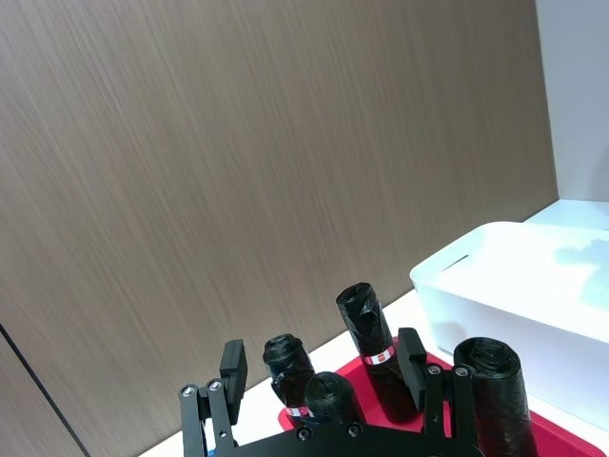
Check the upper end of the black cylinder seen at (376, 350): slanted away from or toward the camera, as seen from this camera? toward
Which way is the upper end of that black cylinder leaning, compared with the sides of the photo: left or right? left
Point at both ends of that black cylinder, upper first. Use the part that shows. (352, 285) and (402, 423)
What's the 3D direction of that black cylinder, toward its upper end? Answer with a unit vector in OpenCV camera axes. [-0.35, -0.93, -0.15]
